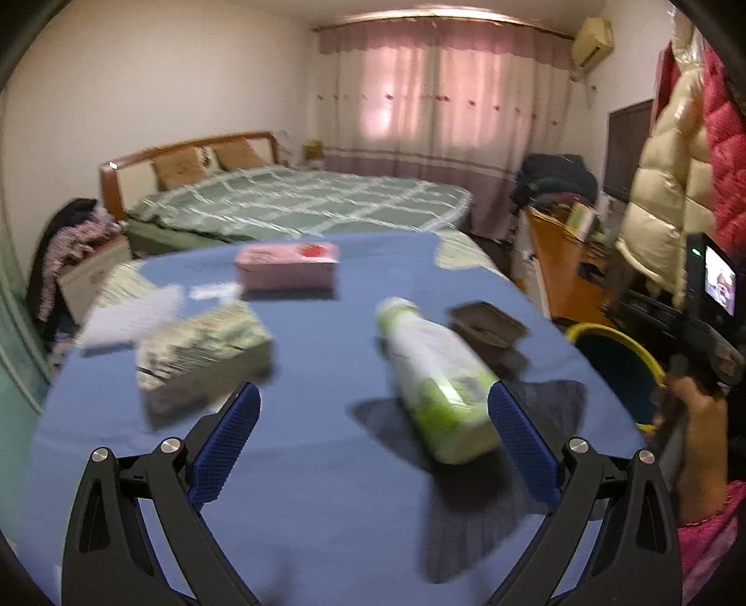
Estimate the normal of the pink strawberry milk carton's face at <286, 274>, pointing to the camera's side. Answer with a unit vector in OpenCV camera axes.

[0.12, 0.51, -0.85]

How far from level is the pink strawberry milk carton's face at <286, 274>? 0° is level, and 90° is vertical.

86°

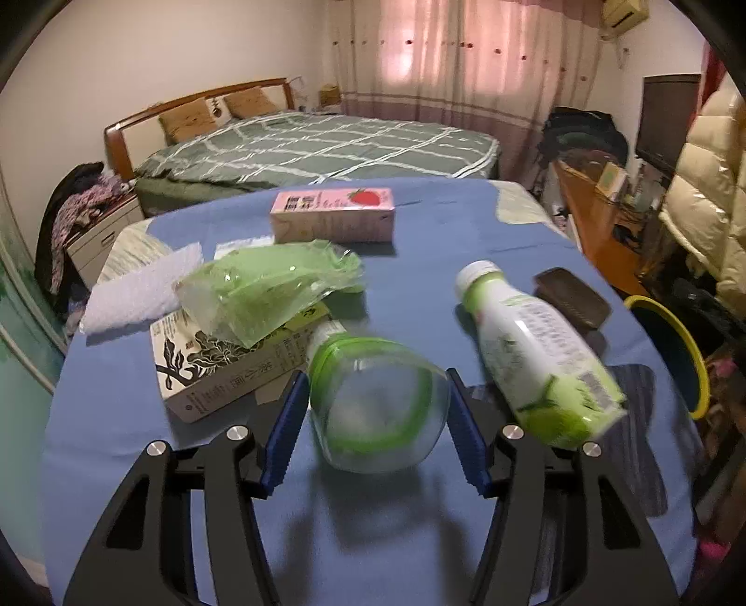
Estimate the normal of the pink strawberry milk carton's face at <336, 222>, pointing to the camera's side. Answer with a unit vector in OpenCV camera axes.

[0.07, 0.67, -0.74]

